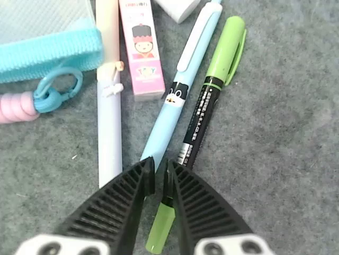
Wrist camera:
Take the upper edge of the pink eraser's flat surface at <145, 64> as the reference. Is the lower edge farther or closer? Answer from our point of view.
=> closer
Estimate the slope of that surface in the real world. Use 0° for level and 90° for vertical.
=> 2°
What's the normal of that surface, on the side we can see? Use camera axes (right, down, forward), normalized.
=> [0.11, -0.10, -0.99]
